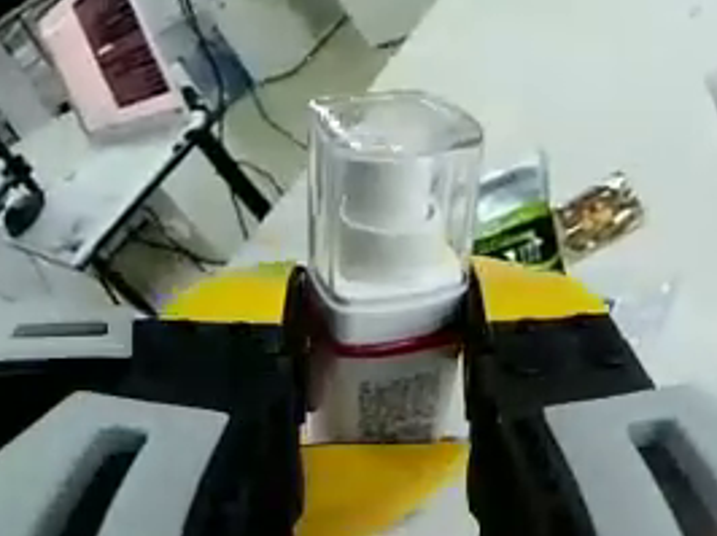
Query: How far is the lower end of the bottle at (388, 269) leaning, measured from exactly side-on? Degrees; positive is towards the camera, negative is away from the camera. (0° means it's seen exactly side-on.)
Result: -30
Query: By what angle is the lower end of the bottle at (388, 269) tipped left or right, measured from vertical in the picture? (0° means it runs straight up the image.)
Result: 1° left
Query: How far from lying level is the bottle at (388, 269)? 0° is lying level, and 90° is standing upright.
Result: 55°
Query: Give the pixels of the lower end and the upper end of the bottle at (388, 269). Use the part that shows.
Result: (384, 443) and (392, 93)
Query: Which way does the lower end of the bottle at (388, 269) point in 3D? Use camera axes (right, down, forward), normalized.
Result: (-0.01, 0.89, 0.45)
